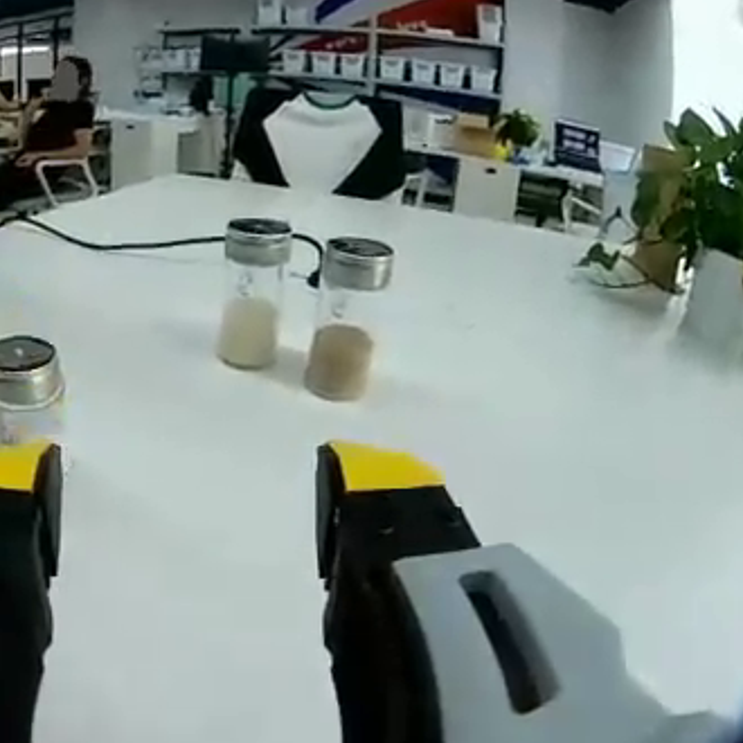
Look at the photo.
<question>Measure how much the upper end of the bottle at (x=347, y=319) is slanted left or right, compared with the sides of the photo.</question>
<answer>Right by 10 deg</answer>
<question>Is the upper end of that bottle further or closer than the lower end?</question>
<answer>Closer</answer>
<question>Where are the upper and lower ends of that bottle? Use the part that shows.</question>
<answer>(x=360, y=238) and (x=331, y=400)</answer>
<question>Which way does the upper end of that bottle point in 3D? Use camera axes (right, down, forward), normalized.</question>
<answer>[0.18, -0.84, -0.52]</answer>
